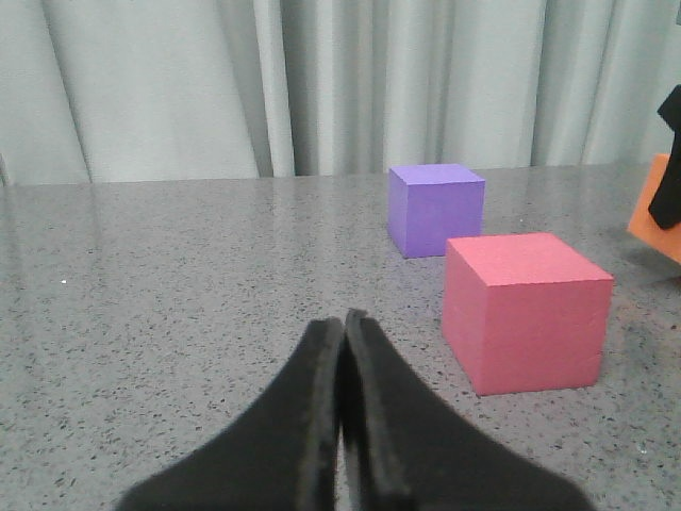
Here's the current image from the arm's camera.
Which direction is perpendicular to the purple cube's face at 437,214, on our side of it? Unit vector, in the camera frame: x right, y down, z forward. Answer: x=0.12, y=0.40, z=-0.91
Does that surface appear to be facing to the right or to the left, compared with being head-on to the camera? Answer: right
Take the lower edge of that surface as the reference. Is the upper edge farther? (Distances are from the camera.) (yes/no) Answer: no
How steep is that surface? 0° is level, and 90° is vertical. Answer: 90°
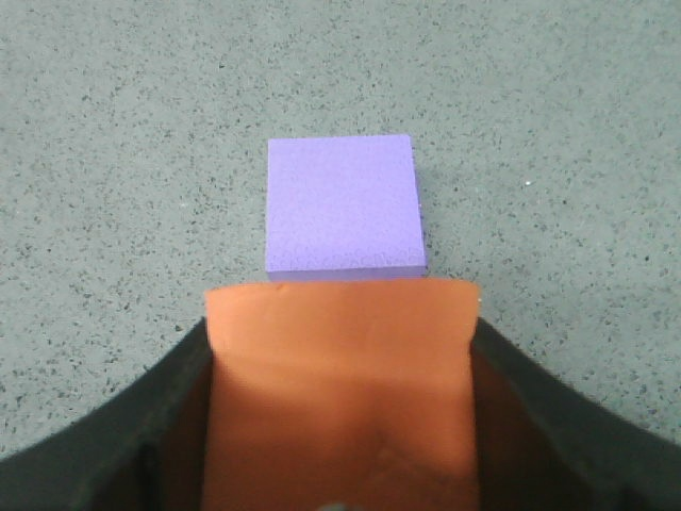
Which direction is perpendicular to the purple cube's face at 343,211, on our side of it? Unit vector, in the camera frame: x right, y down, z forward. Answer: x=-0.03, y=-0.42, z=-0.91
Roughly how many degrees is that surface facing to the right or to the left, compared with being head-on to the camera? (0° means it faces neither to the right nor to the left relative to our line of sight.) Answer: left by 2°
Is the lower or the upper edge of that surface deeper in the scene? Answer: upper
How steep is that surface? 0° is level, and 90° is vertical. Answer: 1°
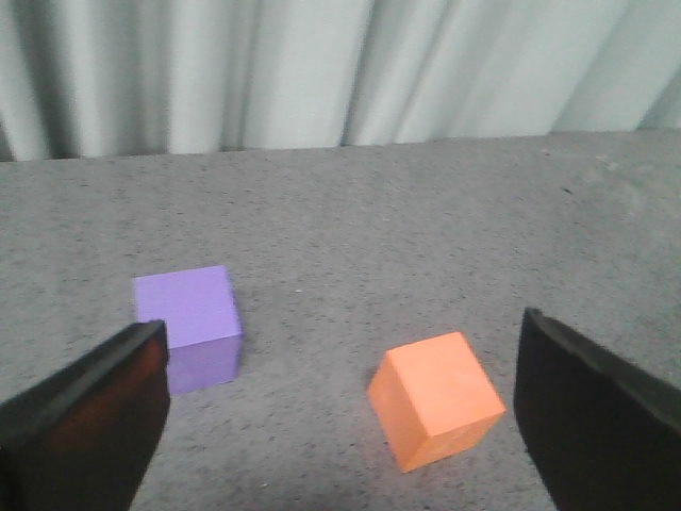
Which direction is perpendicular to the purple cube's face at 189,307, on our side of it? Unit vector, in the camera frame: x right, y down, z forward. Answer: x=0.17, y=-0.67, z=-0.72
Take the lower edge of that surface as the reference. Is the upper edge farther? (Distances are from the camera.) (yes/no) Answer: yes
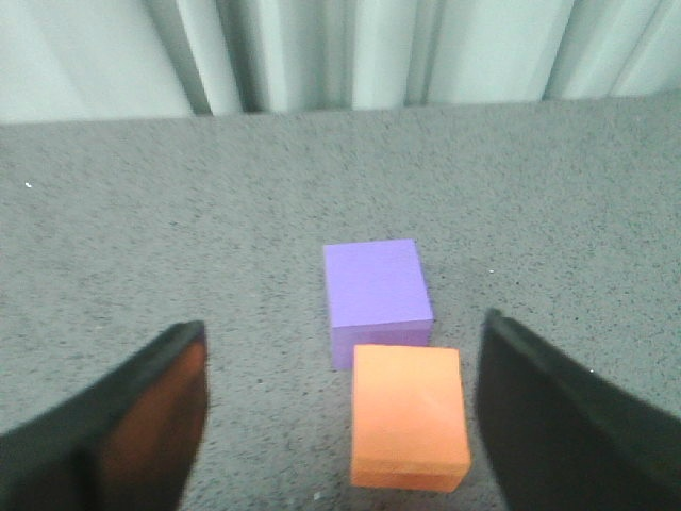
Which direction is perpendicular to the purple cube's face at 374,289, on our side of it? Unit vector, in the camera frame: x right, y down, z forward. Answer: x=0.00, y=-0.57, z=-0.82
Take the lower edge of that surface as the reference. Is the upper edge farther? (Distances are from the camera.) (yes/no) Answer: yes
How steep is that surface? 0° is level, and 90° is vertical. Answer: 1°
